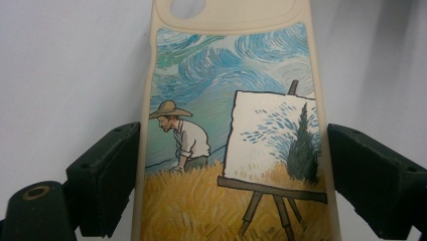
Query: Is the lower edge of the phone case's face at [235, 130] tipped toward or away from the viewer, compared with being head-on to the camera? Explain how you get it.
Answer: Normal (right, down, forward): (-0.01, -0.27, -0.96)
Result: Toward.
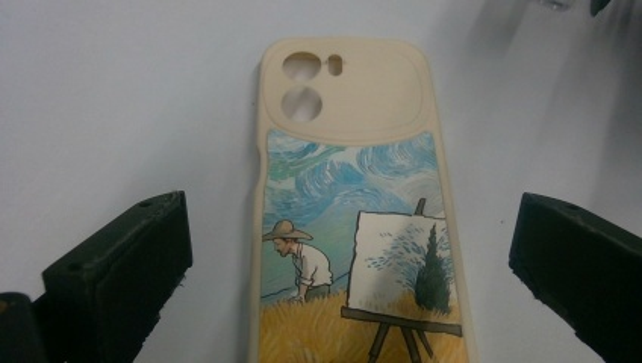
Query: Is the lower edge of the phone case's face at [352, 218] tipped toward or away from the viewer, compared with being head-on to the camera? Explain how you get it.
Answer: Normal (right, down, forward): (0.05, -0.36, -0.93)
Result: Toward.
